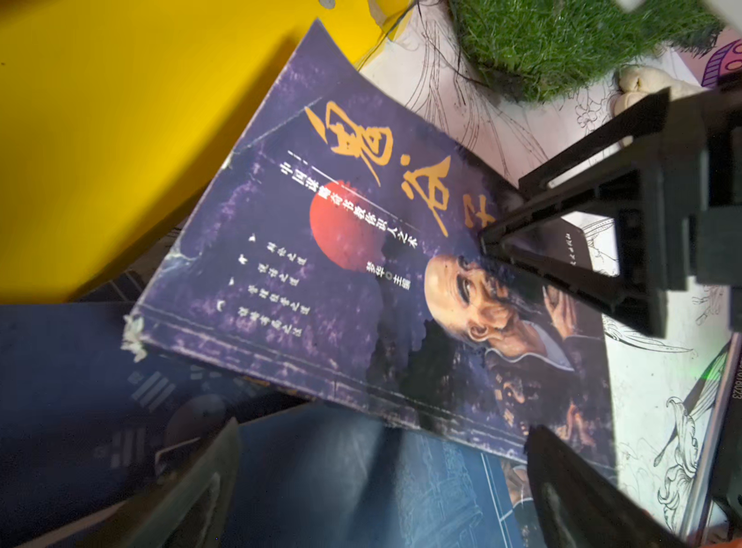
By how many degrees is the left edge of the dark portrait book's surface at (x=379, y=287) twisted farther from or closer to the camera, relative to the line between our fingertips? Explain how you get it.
Normal (right, down, forward): x=0.43, y=-0.29, z=-0.86
Line between the fingertips: x=1.00, y=0.00, z=-0.04
Result: Closer by 28 degrees
